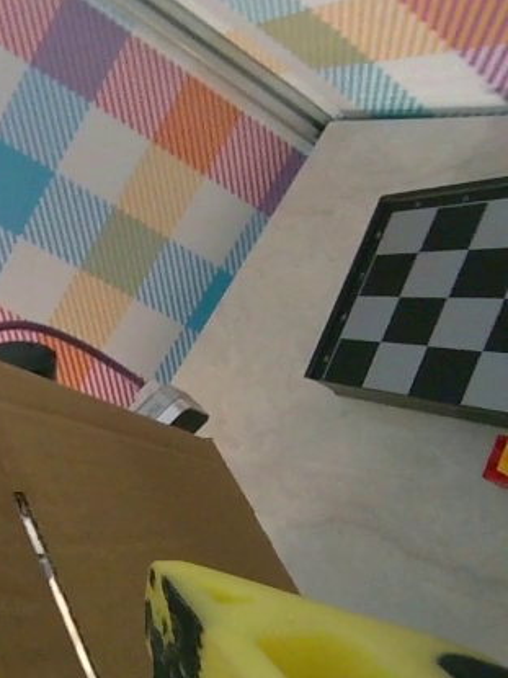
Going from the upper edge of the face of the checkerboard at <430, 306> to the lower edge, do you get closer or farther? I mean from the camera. Closer
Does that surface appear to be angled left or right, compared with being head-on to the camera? Left
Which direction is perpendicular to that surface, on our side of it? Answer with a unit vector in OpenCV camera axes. (-0.68, -0.41, -0.61)
